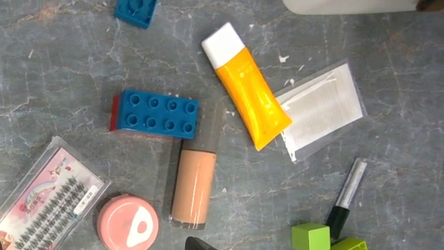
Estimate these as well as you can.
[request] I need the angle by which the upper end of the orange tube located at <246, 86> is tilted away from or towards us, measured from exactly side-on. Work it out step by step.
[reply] Ends: upper <216, 31>; lower <277, 141>
Axis, lower to upper (right, down, forward): [-0.49, -0.81, -0.32]
Result: 16° towards
